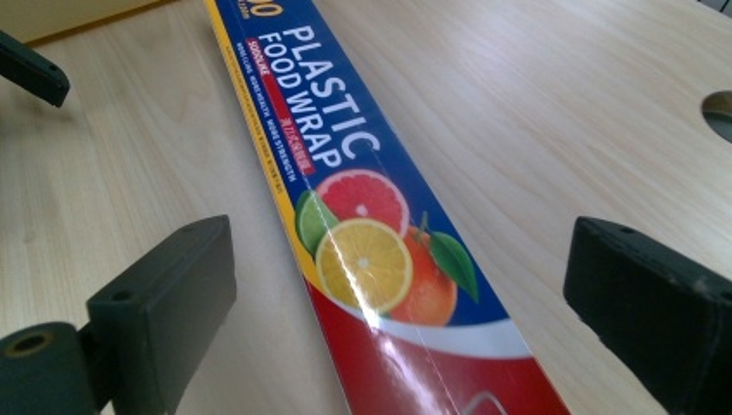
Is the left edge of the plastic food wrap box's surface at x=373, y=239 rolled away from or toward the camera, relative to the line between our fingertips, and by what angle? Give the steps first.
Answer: Normal (right, down, forward): (-0.04, -0.52, -0.85)
Line between the fingertips: (1.00, 0.01, 0.01)
Result: 3 degrees away from the camera
